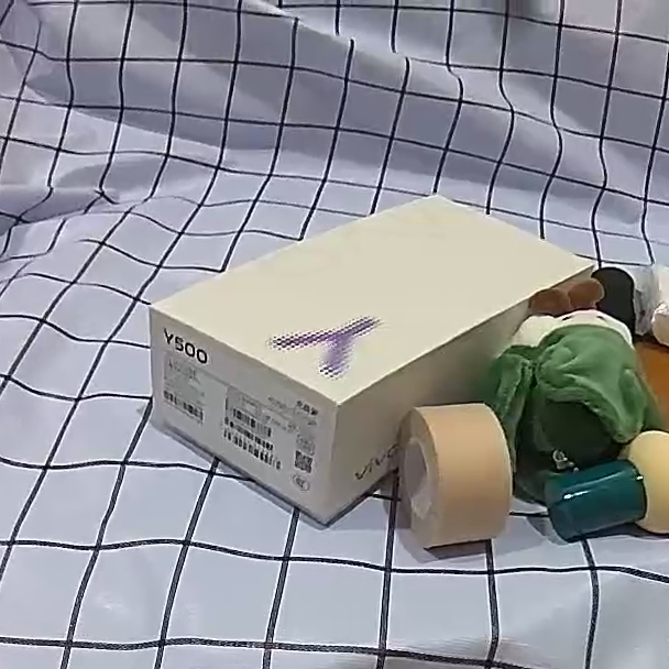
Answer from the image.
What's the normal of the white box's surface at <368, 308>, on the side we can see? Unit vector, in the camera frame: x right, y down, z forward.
(0.10, -0.84, -0.53)

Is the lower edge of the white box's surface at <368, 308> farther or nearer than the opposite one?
nearer

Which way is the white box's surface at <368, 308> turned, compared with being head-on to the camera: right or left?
right

